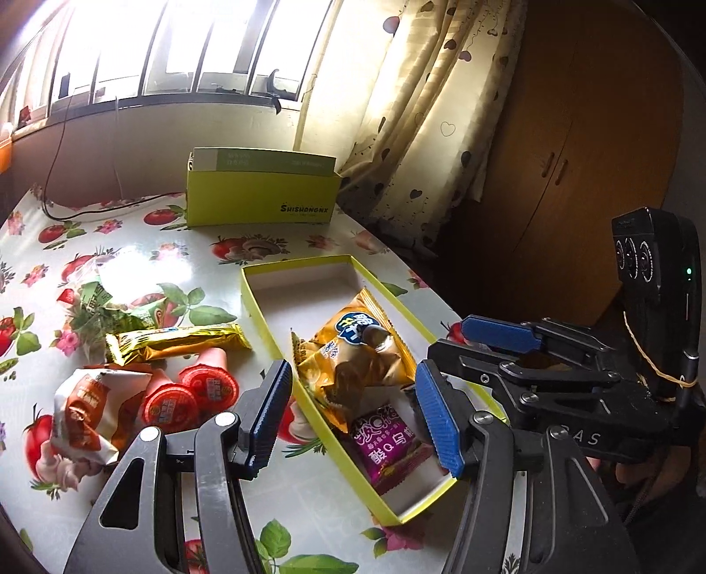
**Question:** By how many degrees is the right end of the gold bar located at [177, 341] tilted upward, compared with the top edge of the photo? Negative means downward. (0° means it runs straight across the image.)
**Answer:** 8

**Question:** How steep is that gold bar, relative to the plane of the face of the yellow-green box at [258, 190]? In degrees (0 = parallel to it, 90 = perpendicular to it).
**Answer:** 14 degrees

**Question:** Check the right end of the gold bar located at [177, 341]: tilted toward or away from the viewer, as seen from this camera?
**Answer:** away

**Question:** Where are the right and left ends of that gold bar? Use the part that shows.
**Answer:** [248, 331] and [107, 351]

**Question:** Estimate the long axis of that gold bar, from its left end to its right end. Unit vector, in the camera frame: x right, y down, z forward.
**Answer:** [0.57, -0.02, 0.82]

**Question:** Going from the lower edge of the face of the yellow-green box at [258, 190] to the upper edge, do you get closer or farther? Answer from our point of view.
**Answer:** closer

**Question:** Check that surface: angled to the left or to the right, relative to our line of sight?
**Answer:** right

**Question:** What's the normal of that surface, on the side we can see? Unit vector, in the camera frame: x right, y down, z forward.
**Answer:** [0.48, 0.63, -0.61]

